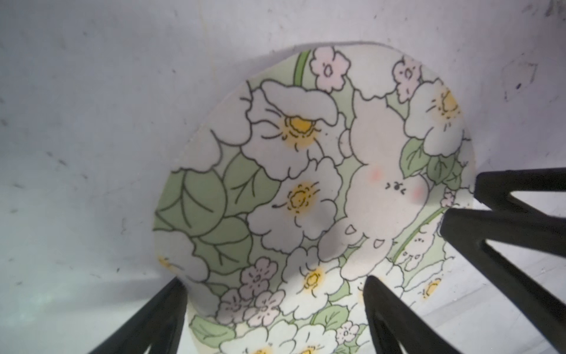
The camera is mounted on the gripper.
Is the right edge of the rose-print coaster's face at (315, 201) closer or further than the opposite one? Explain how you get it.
Normal (right, down, forward): (0.27, 0.29, -0.92)
Result: further
